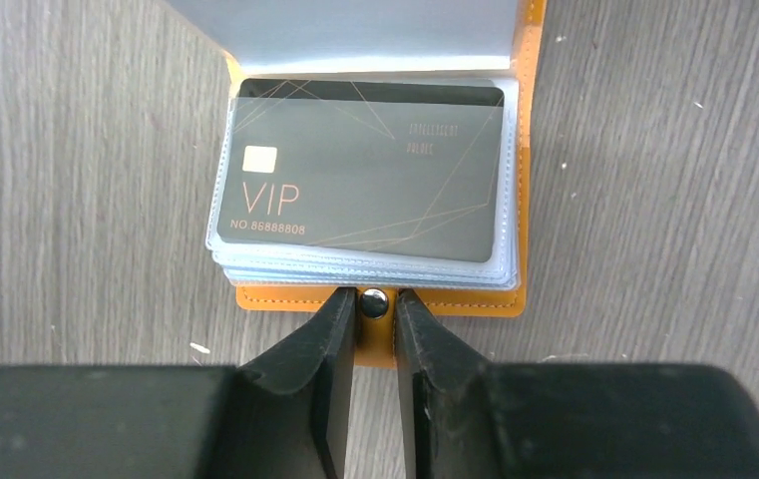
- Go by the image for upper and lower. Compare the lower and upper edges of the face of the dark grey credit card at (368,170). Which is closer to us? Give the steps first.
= Normal (right, down, forward): [-0.12, -0.12, -0.99]
Result: lower
